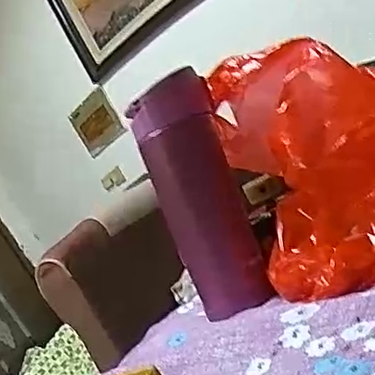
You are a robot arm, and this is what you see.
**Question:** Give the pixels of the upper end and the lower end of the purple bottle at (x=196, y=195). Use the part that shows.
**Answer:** (x=152, y=81) and (x=245, y=311)

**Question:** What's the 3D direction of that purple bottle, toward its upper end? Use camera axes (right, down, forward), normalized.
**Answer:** x=-0.40, y=-0.92, z=0.06

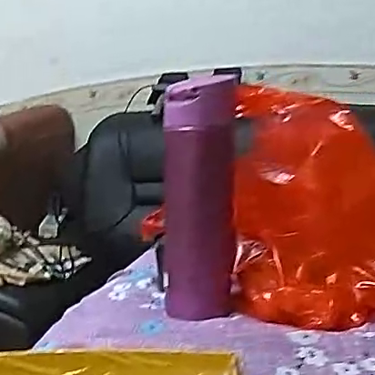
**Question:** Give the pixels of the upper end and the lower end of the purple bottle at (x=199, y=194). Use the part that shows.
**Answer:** (x=202, y=68) and (x=199, y=321)

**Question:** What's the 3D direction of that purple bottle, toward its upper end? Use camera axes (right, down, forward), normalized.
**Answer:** x=-0.01, y=-1.00, z=-0.08

